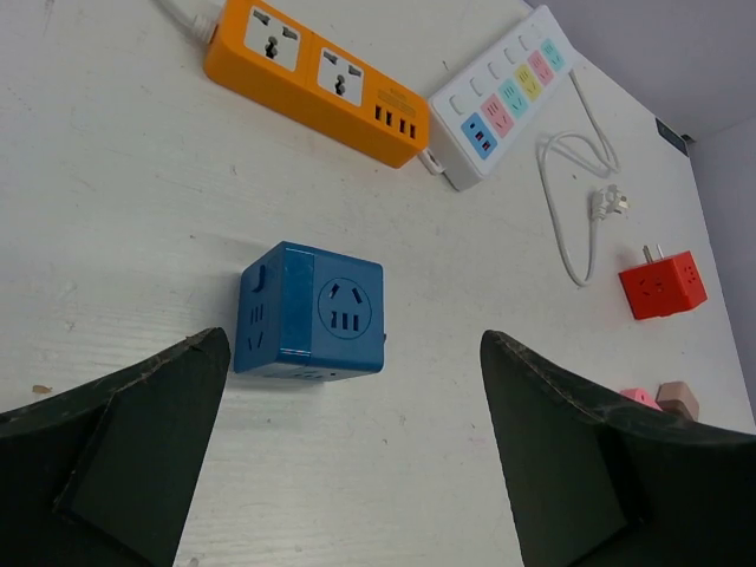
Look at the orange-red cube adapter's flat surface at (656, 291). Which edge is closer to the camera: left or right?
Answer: right
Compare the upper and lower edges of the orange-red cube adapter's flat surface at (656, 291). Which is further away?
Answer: lower
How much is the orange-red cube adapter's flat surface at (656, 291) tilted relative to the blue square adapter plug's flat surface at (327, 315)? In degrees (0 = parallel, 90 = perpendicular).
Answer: 86°
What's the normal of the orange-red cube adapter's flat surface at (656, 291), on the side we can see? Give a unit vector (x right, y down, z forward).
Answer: [-0.74, 0.17, -0.65]
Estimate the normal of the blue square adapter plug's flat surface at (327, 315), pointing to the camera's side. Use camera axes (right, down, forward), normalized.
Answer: [0.55, -0.26, -0.79]
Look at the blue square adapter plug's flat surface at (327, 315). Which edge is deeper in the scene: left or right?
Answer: right
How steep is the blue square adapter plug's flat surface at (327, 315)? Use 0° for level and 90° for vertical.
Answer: 2°
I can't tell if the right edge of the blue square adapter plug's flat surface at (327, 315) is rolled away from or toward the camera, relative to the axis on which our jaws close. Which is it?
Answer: away
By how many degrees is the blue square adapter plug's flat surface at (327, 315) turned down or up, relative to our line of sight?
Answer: up by 13°
